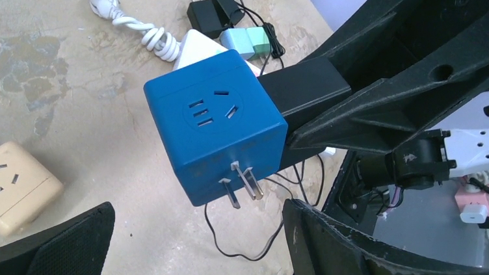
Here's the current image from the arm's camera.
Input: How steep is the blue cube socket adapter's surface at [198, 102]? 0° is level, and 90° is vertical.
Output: 36 degrees
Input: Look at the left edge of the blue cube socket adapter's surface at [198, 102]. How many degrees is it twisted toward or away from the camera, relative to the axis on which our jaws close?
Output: 4 degrees away
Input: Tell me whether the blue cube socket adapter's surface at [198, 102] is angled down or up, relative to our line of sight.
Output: up
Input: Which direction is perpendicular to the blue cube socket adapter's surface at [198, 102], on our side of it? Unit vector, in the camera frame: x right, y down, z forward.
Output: (0.02, -0.51, -0.86)
